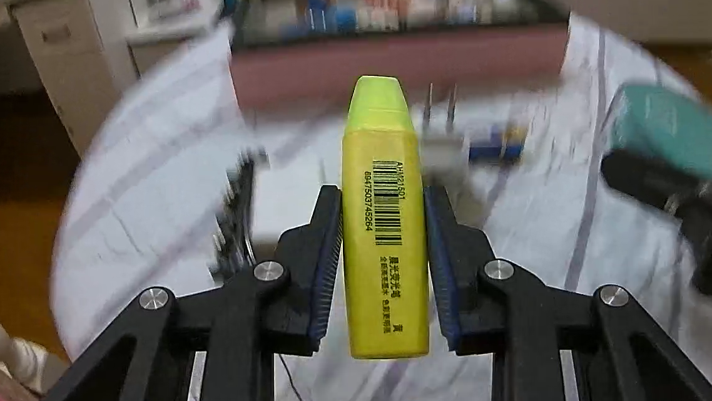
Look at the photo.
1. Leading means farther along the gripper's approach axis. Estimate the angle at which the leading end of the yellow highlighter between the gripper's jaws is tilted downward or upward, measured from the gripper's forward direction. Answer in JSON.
{"direction": "up", "degrees": 37}
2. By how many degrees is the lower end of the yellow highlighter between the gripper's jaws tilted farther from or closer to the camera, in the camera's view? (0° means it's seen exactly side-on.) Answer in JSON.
{"direction": "closer", "degrees": 23}
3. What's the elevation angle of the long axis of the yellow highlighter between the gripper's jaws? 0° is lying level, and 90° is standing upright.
17 degrees.
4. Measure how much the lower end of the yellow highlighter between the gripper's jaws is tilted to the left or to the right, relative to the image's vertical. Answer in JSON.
{"direction": "right", "degrees": 2}
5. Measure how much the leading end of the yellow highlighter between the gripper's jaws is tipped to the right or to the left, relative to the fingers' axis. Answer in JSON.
{"direction": "left", "degrees": 2}
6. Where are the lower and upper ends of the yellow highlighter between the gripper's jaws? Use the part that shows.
(389, 358) and (379, 75)
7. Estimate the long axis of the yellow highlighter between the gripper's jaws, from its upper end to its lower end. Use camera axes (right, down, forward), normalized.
[0.00, 0.92, -0.39]
